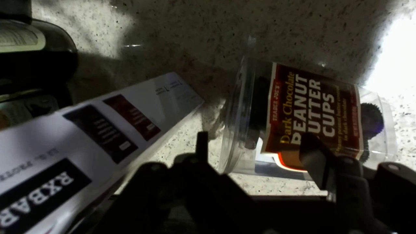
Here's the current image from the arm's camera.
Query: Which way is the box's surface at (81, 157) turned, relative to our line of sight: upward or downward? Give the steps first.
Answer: Normal (right, down, forward): x=0.61, y=-0.67, z=-0.42
Result: Up.
